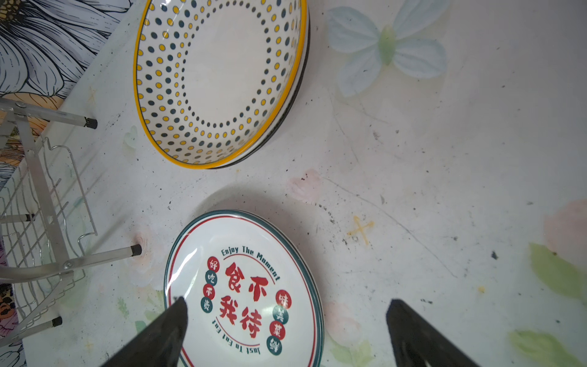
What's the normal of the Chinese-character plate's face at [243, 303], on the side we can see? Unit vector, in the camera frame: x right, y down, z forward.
x=-0.36, y=-0.03, z=-0.93
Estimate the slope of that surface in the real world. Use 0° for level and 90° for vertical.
0 degrees
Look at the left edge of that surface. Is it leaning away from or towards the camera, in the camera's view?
away from the camera
